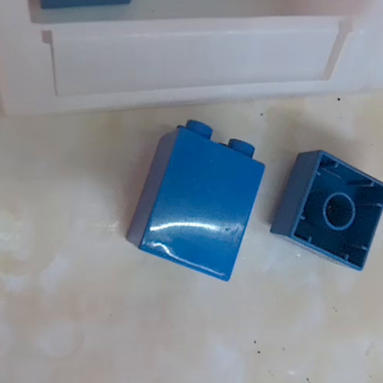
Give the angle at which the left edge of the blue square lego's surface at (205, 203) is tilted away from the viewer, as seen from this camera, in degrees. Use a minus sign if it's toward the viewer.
-14

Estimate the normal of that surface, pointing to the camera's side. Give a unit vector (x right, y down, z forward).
(0.21, 0.00, -0.98)

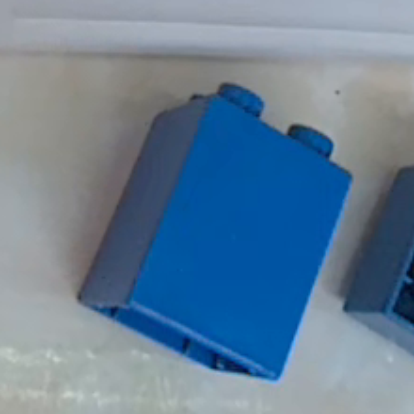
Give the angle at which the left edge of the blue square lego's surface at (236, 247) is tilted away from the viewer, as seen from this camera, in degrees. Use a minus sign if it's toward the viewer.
-21

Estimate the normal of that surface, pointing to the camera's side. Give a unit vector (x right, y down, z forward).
(0.33, -0.06, -0.94)

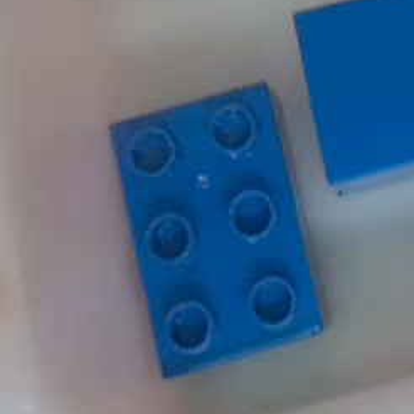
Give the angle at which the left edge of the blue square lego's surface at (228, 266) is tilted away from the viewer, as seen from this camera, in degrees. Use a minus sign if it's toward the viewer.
11

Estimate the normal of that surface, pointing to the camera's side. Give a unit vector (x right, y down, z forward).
(-0.22, -0.02, -0.98)

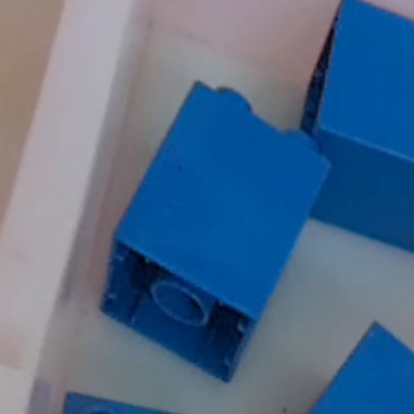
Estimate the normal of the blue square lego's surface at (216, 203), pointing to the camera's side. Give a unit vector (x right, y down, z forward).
(0.18, -0.47, -0.86)

